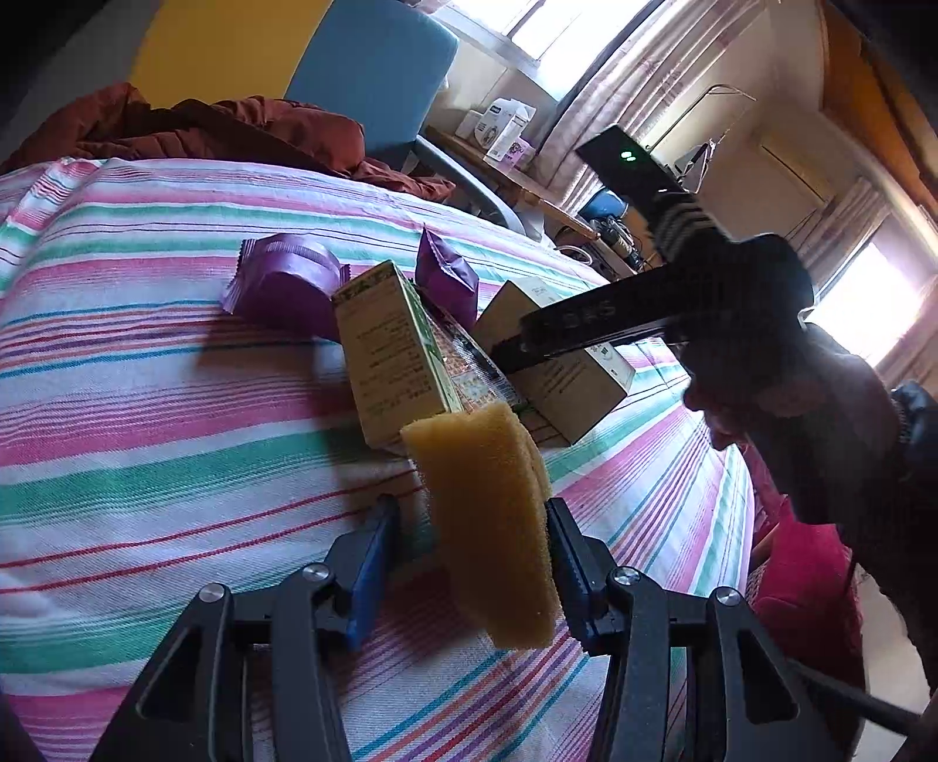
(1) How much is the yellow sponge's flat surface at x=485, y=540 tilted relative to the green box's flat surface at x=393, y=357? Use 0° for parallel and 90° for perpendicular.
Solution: 14 deg
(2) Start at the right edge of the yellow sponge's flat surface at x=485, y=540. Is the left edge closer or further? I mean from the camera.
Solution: further
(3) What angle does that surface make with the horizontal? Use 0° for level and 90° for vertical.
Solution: 62 deg
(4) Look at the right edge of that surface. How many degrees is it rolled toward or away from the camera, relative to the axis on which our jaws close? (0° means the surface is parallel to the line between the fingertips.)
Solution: 14 deg toward the camera
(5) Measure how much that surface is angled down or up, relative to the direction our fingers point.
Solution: 14 deg up
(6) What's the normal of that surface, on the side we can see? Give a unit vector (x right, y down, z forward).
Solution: [-0.23, -0.06, -0.97]
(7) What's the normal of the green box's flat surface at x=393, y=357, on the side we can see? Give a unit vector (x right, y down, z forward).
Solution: [-0.20, -0.30, -0.93]
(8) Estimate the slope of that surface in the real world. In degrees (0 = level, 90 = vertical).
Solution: 52 deg
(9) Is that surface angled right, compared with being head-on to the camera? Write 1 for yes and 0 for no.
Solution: 0
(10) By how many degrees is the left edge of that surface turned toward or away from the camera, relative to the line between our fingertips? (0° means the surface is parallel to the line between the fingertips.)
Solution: 13 deg away from the camera
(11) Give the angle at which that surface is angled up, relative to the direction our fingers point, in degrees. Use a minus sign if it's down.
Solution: 29
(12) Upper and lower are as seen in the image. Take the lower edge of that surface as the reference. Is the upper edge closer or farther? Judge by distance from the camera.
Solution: farther
